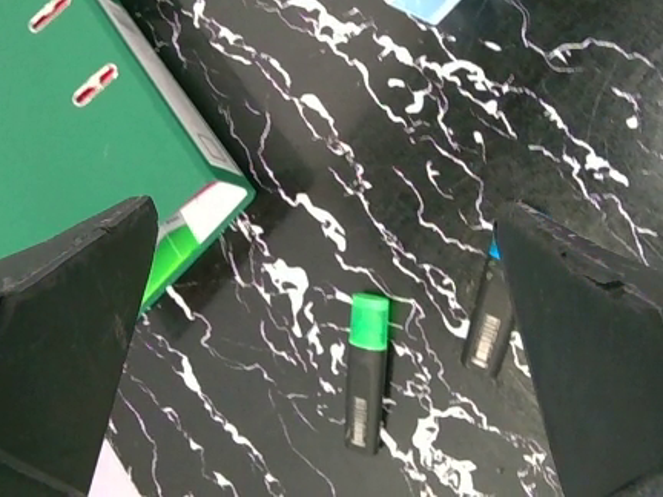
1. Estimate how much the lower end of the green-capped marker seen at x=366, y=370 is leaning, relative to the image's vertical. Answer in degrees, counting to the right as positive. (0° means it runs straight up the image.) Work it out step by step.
Ends: lower x=360, y=452; upper x=372, y=294
Result: -4
